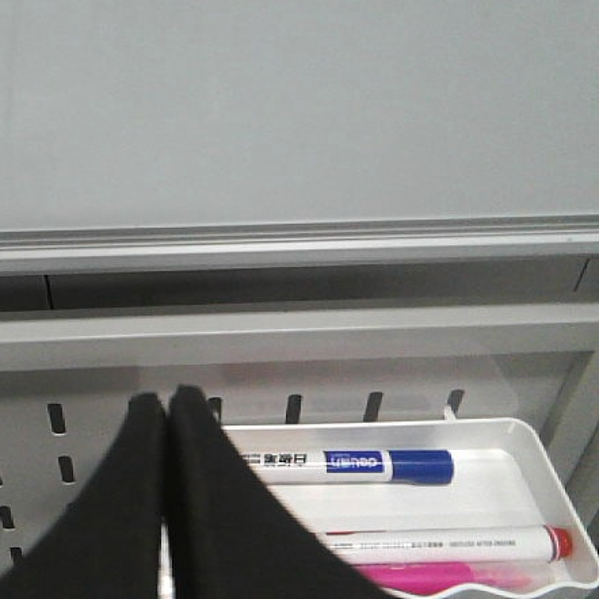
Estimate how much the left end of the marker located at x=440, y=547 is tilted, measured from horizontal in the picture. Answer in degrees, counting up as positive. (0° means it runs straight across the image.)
-2

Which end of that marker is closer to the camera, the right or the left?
left

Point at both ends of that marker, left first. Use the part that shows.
x=320, y=549 and x=572, y=542

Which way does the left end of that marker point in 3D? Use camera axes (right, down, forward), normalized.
[-0.98, 0.03, -0.19]

